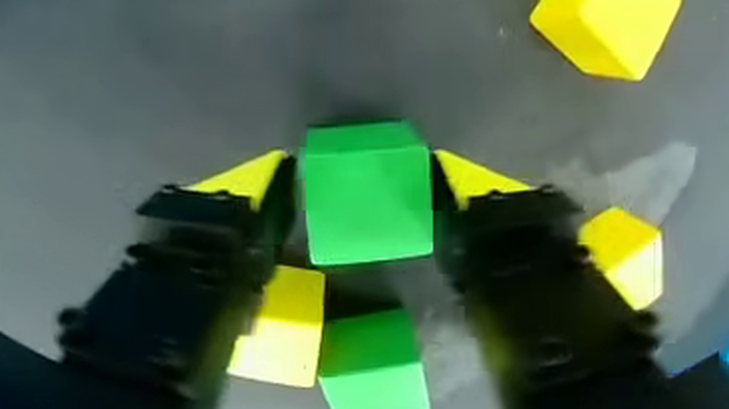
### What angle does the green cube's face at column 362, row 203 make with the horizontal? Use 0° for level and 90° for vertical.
3°.

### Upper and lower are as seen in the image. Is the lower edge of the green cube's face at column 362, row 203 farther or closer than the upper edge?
Farther.

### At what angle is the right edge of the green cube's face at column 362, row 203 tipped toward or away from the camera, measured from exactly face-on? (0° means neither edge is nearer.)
5° away from the camera.

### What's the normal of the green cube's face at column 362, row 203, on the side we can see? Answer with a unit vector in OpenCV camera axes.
(0.08, 0.36, -0.93)

